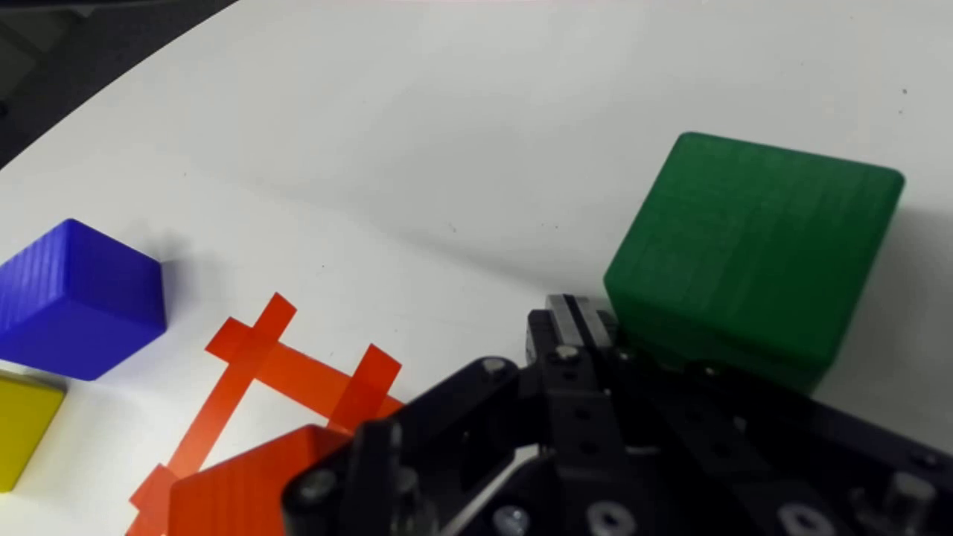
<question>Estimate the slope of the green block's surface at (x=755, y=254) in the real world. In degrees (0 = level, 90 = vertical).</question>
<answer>2 deg.</answer>
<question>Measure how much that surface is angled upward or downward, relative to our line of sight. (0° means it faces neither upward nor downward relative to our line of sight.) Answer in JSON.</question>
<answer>{"direction": "up", "degrees": 27}</answer>
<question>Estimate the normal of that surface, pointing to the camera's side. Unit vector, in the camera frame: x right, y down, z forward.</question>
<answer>(-0.39, -0.44, -0.81)</answer>
